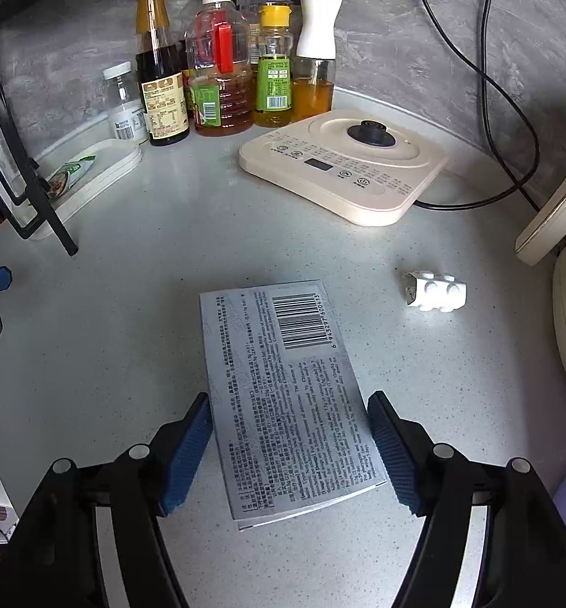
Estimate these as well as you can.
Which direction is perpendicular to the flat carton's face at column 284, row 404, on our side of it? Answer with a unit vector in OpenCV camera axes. x=0.07, y=-0.56, z=-0.82
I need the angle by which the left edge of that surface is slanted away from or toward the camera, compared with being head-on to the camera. 4 deg toward.
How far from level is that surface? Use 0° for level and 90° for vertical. 4 deg.
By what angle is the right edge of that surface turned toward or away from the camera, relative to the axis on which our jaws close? 5 deg away.
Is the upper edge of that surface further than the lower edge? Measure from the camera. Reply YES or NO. YES
